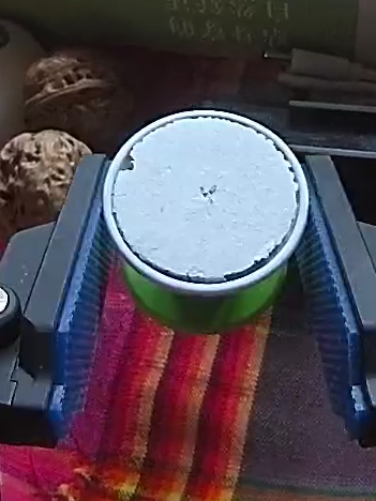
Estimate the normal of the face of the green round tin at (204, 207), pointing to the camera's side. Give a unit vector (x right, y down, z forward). [-0.07, -0.29, -0.95]
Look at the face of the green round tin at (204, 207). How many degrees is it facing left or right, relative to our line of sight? 3° left
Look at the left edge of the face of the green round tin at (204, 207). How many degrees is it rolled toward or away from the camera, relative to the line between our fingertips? 4° away from the camera
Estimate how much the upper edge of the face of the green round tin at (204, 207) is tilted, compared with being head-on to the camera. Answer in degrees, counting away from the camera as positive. 21
